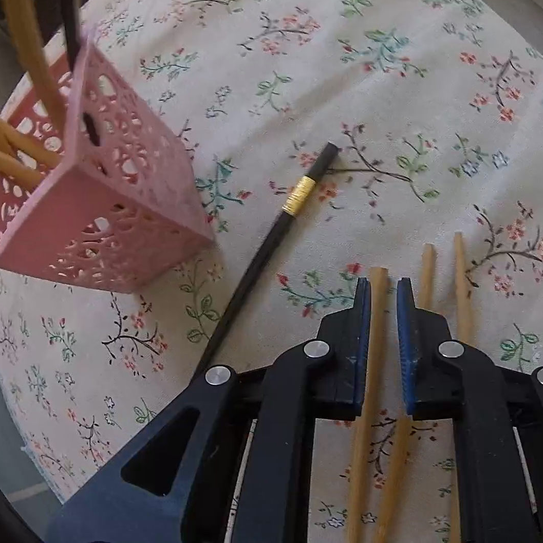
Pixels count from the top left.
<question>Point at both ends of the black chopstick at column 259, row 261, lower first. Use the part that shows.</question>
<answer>column 195, row 382 and column 334, row 145</answer>
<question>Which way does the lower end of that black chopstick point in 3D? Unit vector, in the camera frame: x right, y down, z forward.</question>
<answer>x=-0.51, y=0.85, z=0.14</answer>
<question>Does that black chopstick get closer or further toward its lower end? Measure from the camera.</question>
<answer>Further</answer>
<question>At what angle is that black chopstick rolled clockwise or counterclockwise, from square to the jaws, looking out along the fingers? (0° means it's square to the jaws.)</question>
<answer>33° clockwise</answer>
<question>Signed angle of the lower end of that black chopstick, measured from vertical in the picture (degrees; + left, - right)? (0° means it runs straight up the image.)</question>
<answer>30</answer>
